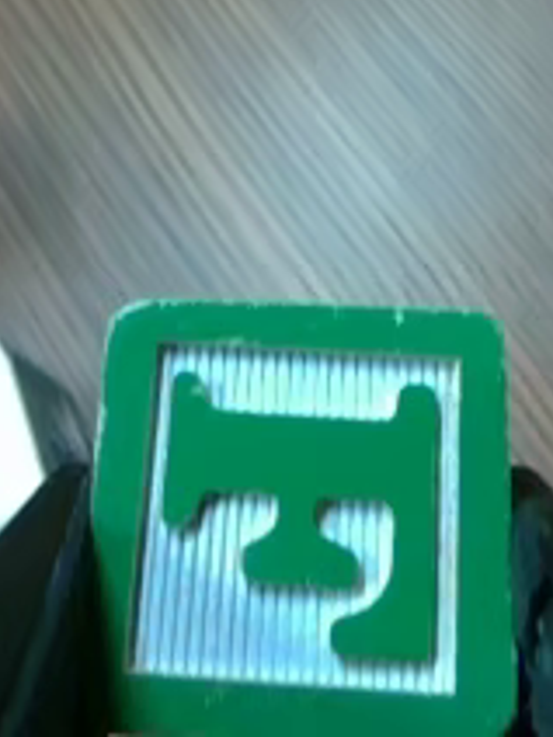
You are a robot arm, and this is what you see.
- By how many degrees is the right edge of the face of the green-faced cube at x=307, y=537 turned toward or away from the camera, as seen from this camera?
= 4 deg toward
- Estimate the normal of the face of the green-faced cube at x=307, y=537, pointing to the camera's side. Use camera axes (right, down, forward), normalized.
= x=-0.09, y=-0.19, z=-0.98
